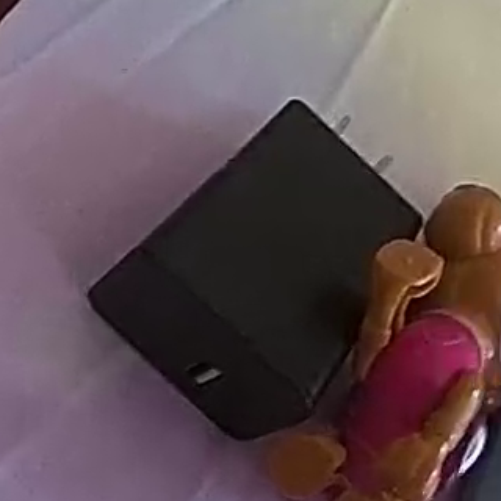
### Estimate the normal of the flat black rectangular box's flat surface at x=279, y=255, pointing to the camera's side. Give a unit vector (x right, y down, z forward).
(0.45, -0.38, -0.81)

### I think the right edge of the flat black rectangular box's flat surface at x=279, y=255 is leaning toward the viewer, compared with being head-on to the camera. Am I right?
no

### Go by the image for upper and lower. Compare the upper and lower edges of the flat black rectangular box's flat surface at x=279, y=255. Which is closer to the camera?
lower

